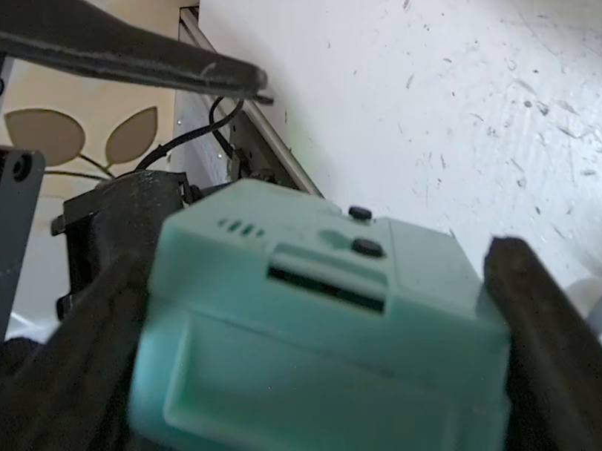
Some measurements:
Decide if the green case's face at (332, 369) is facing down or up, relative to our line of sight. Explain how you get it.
Normal (right, down, forward): (-0.07, 0.23, -0.97)
Result: down

